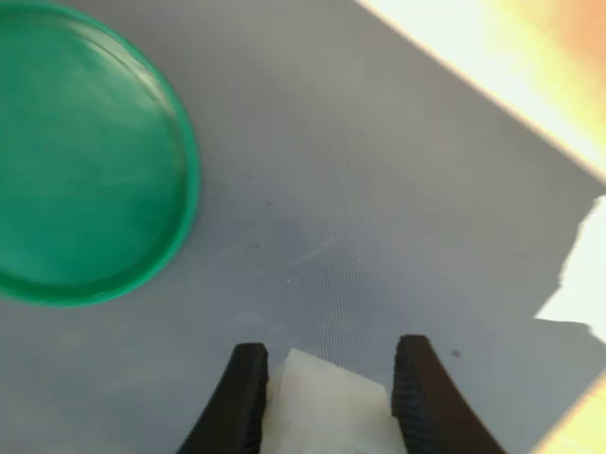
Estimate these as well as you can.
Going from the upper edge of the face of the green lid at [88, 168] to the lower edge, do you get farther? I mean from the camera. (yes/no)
yes
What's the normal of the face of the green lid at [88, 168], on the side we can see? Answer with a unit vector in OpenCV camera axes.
(0.05, 0.27, -0.96)
